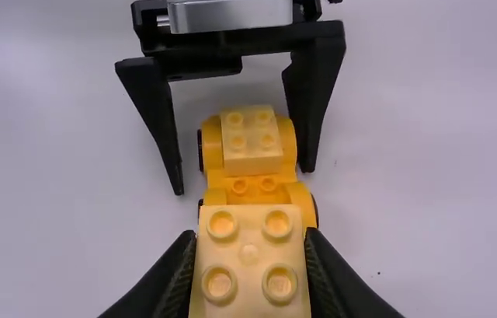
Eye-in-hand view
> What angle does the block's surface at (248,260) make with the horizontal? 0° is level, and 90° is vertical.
8 degrees.
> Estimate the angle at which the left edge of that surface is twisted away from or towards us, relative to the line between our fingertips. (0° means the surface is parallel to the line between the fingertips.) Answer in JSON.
{"direction": "away", "degrees": 1}
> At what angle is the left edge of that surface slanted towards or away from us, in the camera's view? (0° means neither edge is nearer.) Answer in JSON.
{"direction": "away", "degrees": 2}
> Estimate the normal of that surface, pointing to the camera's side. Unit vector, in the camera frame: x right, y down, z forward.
[-0.03, -0.44, -0.90]
